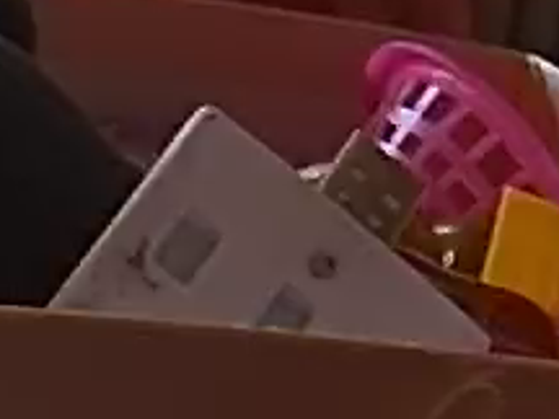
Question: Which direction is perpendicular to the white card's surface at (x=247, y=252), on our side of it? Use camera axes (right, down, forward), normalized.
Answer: (0.37, -0.44, -0.82)

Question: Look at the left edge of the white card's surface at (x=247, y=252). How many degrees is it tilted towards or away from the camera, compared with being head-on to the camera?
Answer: 23° towards.

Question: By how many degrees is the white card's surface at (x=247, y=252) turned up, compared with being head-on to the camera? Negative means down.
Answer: 27

